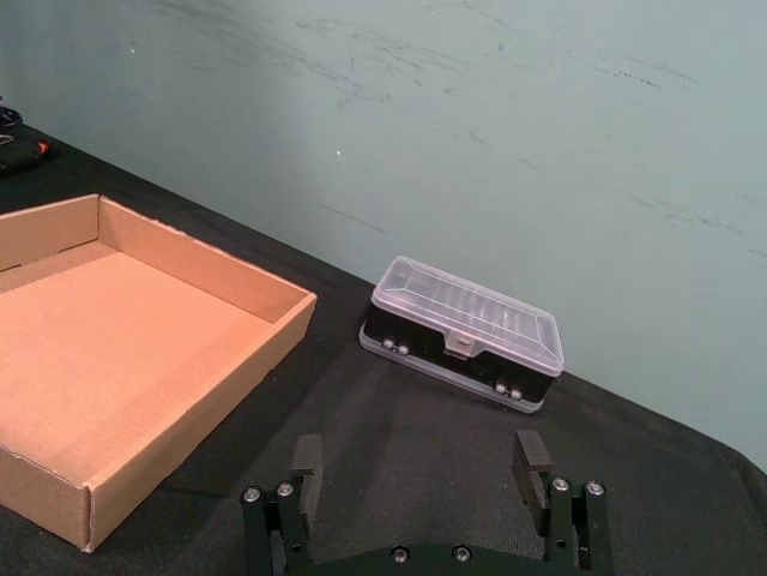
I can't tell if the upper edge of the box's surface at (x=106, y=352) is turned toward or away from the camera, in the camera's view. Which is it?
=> Away from the camera
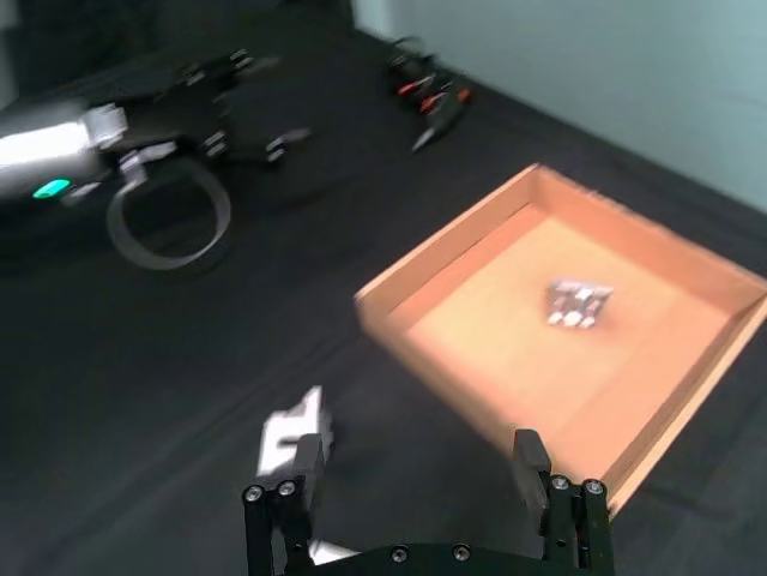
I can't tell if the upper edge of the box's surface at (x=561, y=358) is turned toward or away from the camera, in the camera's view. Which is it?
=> Away from the camera
